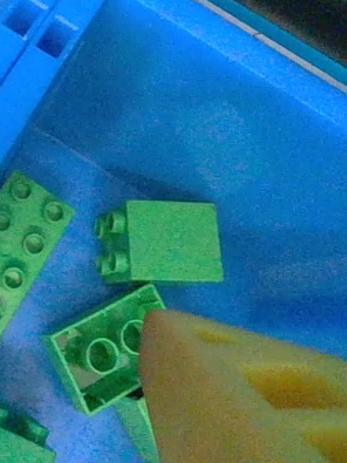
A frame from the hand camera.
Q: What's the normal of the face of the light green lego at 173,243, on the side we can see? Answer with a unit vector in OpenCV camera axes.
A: x=0.40, y=-0.14, z=-0.90
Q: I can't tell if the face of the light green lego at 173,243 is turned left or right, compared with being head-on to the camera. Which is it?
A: Right
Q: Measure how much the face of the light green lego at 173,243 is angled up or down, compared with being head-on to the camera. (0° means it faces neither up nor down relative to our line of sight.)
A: 8° up
